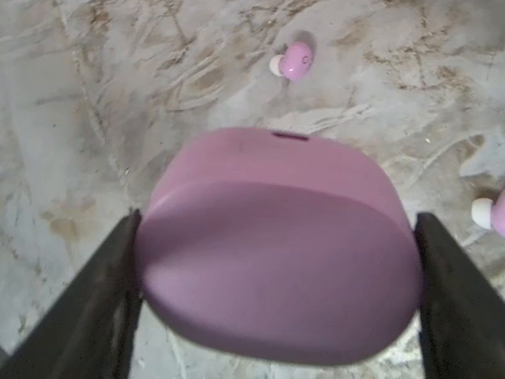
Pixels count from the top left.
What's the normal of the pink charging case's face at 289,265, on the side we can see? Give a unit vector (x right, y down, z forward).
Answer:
x=-0.09, y=0.53, z=-0.85
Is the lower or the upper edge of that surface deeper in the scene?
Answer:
Lower
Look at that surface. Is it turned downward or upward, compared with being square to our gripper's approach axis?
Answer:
Up
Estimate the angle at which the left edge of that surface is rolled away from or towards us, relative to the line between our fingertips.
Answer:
3° away
